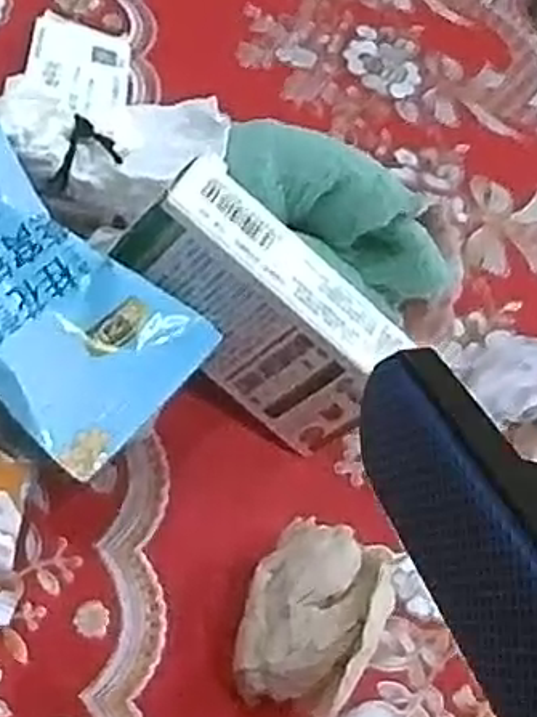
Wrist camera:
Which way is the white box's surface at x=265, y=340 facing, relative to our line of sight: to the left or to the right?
left
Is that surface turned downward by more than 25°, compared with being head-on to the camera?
yes
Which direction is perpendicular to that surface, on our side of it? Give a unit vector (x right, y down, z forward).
[-0.34, 0.64, -0.69]
